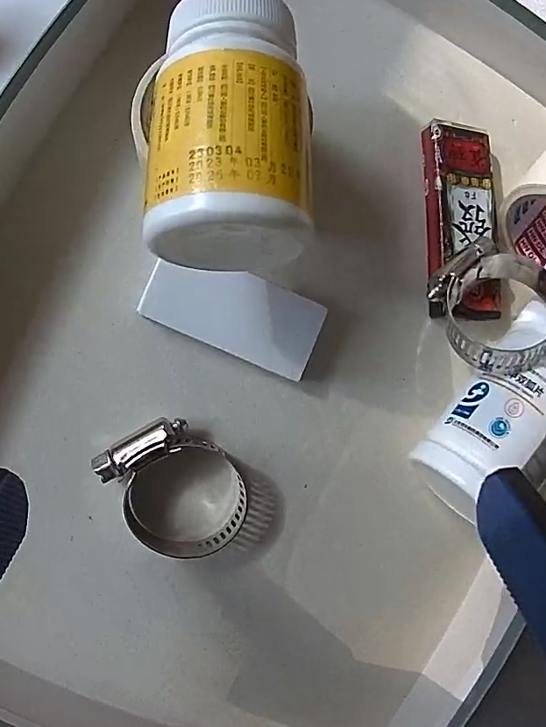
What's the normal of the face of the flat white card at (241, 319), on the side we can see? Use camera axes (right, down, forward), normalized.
[0.17, 0.03, -0.99]
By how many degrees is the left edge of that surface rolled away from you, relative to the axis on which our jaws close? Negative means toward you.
-7
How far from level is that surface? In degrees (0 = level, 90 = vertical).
3°.
